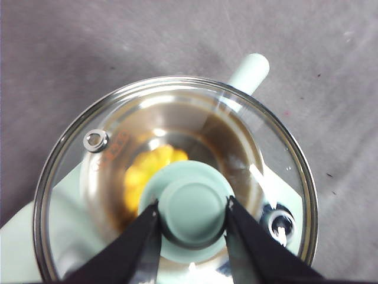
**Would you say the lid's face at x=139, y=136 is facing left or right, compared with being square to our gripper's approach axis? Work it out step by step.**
Normal (right, down, forward): [0.12, -0.08, -0.99]
Fingers: [0.02, -0.35, 0.94]
Result: Right

